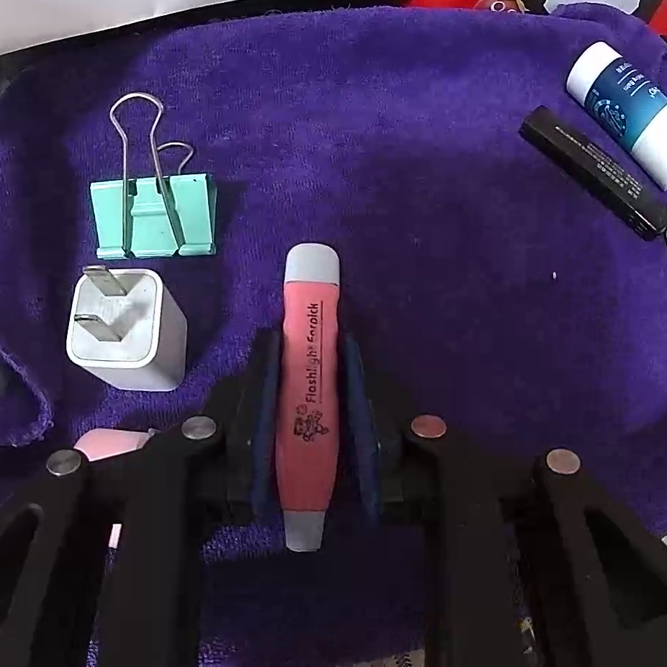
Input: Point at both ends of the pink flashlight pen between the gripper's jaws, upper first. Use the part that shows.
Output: (313, 243) and (301, 552)
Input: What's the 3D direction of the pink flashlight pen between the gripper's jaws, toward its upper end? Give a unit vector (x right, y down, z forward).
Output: [0.01, -0.95, 0.30]
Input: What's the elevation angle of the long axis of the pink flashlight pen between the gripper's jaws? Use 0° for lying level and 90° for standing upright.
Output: 1 degree
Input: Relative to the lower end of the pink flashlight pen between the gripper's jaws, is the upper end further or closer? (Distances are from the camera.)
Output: Further
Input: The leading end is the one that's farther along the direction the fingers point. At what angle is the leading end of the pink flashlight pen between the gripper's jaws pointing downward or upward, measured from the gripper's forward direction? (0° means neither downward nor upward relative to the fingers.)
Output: Up by 44 degrees
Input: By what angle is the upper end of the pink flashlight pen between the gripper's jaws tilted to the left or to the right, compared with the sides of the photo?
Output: Right by 2 degrees
